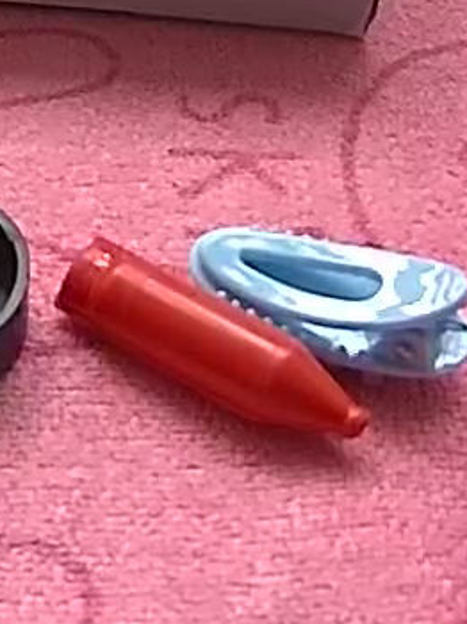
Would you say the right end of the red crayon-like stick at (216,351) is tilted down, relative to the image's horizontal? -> Yes
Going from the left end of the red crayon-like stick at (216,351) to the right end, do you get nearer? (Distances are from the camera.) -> Yes
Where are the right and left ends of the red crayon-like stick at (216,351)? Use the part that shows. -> (362,434) and (70,268)
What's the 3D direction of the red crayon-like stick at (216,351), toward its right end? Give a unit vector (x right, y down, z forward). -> (0.83, 0.46, -0.30)
